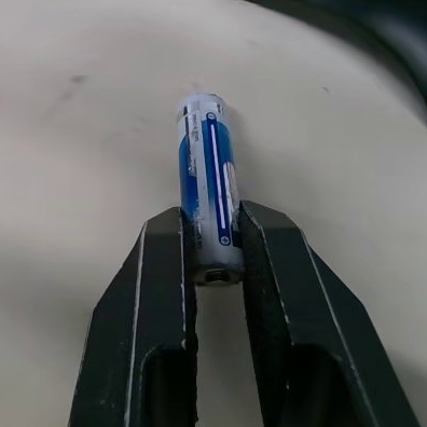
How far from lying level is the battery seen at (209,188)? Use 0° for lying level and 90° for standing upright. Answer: 11°
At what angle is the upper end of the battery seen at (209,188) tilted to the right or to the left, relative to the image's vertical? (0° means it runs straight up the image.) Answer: 4° left
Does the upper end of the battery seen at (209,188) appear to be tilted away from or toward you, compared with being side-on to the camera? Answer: away
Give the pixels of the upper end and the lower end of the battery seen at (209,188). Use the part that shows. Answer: (202,92) and (216,285)
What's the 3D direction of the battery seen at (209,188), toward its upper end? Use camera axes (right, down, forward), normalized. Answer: [-0.06, -0.78, 0.63]
